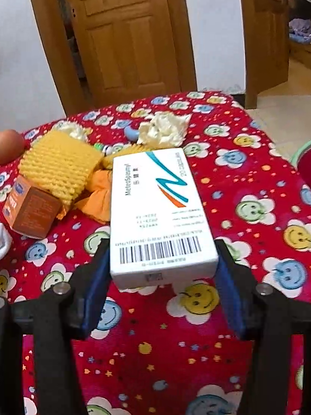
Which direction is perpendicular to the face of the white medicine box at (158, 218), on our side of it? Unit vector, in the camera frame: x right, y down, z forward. x=-0.09, y=-0.64, z=-0.76
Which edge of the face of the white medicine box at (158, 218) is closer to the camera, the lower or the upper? The lower edge
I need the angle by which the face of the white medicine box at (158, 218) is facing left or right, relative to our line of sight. Left by 5 degrees
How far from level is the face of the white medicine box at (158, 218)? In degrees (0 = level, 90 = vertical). 6 degrees
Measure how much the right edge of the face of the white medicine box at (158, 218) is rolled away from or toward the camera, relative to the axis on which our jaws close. Toward the camera by 4 degrees
